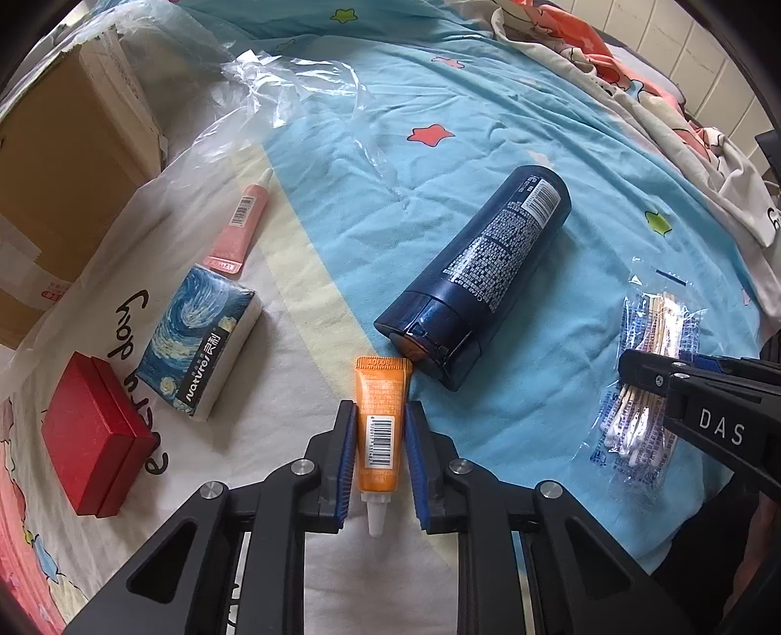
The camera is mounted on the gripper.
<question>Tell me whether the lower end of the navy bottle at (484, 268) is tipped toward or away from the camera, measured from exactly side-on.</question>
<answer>toward</answer>
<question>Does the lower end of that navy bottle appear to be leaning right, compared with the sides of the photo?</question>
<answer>no</answer>
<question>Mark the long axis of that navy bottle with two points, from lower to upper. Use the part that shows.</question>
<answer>(412, 364) and (552, 170)</answer>
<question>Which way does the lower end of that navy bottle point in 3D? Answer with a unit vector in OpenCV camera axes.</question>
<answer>(-0.62, 0.74, -0.26)</answer>
